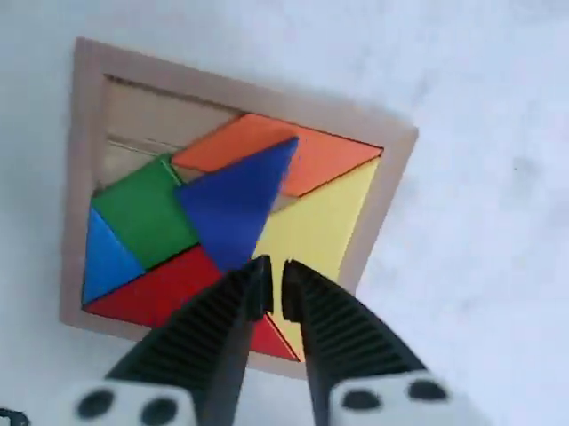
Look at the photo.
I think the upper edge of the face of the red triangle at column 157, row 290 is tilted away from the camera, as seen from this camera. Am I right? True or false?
false
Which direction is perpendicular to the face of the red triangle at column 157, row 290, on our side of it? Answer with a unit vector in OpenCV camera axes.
(-0.05, 0.41, -0.91)
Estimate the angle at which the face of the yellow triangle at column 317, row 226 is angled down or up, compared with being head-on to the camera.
down by 25 degrees
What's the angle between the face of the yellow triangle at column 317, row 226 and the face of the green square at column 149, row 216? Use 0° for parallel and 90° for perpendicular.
3 degrees
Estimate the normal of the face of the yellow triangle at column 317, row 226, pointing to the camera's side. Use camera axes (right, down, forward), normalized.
(-0.04, 0.39, -0.92)
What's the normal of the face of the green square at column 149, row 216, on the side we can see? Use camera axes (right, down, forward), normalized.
(-0.09, 0.37, -0.92)
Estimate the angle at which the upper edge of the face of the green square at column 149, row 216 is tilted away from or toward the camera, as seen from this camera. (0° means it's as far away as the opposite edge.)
toward by 24 degrees
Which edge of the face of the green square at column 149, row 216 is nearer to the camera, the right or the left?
right
